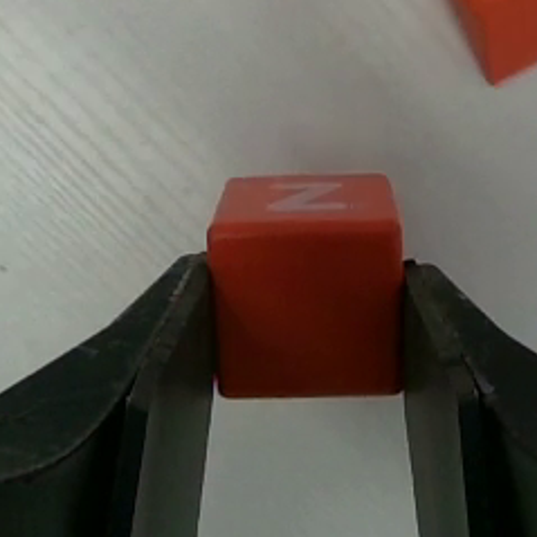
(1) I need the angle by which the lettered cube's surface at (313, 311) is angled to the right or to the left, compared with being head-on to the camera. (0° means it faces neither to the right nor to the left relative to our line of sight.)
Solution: 1 degree to the left
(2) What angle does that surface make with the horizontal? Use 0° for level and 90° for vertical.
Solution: 4 degrees
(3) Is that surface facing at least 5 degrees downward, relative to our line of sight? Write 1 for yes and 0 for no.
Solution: 1
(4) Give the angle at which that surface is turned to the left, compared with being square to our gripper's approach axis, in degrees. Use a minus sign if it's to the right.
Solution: 1
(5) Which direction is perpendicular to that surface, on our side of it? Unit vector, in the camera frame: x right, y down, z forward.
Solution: [-0.07, 0.36, -0.93]
